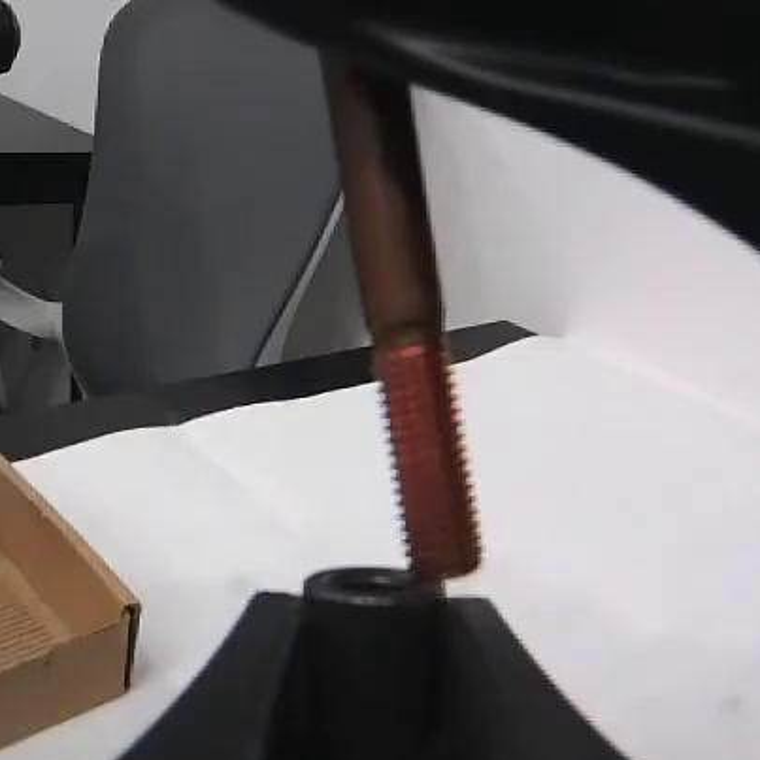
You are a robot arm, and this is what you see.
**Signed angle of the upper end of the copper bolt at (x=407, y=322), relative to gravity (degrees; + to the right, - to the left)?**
-19

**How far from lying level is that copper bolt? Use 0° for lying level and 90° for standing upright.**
66 deg

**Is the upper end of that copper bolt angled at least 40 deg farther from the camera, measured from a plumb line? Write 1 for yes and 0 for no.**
0

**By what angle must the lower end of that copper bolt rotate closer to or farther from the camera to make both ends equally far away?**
turn it 3 deg closer to the camera

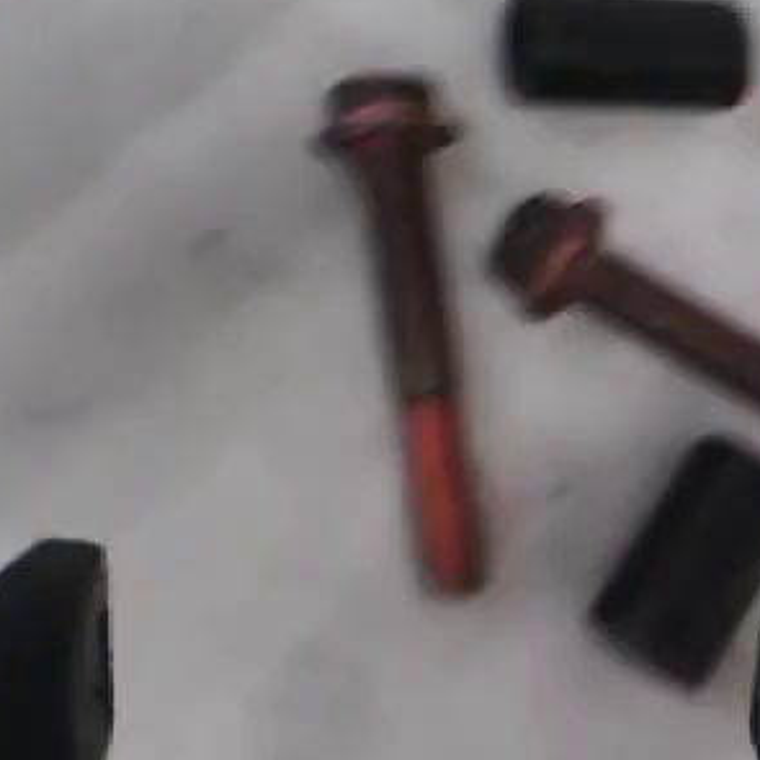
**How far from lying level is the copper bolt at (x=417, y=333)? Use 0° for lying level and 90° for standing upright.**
4 deg

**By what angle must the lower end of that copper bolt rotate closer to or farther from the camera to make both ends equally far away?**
turn it 3 deg farther from the camera

